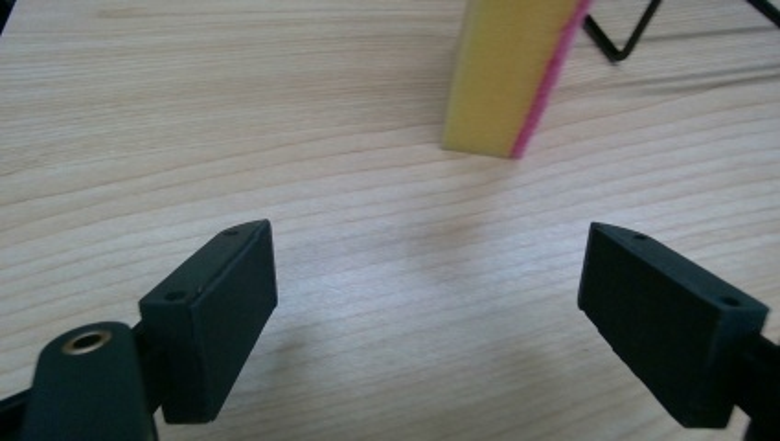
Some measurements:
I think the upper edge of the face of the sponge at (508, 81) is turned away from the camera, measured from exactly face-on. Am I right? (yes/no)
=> no
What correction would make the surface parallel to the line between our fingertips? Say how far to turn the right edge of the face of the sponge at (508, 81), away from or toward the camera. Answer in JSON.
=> {"turn": "away", "degrees": 11}
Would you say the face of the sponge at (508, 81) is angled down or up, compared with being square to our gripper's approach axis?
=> down
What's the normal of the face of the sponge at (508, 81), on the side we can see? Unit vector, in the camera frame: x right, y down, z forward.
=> (-0.20, 0.81, -0.55)
